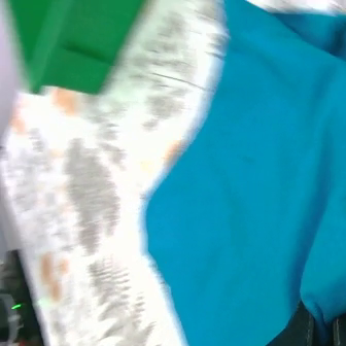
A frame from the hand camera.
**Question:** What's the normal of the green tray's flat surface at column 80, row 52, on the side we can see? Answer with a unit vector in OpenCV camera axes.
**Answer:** (0.41, 0.74, -0.54)

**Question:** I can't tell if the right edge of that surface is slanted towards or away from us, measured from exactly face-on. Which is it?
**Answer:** Away

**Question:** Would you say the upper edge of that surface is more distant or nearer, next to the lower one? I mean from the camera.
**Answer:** Nearer

